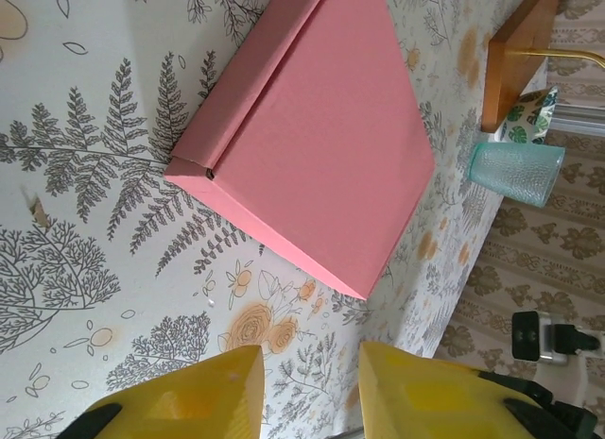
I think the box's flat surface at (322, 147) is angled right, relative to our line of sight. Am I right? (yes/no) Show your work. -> Normal (right, down, forward): x=0.75, y=0.29, z=-0.59
Result: yes
